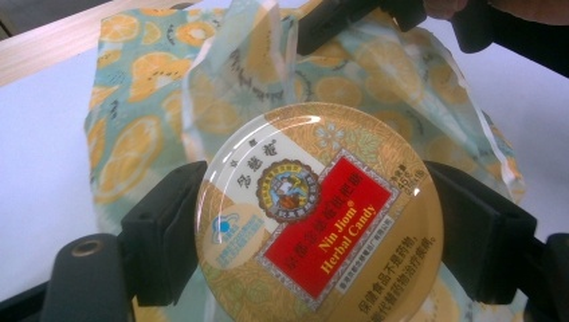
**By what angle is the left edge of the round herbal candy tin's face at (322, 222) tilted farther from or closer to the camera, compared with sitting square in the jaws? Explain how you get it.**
Normal (right, down, forward): x=0.10, y=-0.17, z=-0.98
Line between the fingertips: x=1.00, y=0.01, z=0.00
Result: Closer by 6 deg

